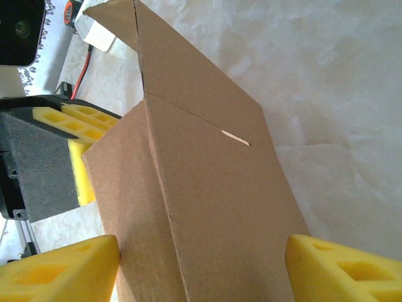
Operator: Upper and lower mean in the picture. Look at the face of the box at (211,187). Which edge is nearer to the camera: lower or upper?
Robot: lower
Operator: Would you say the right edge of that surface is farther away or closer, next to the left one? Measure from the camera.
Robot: farther away
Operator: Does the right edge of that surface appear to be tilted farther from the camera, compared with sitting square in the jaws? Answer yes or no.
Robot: yes
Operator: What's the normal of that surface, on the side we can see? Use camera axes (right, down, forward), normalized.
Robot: x=0.78, y=-0.39, z=-0.49
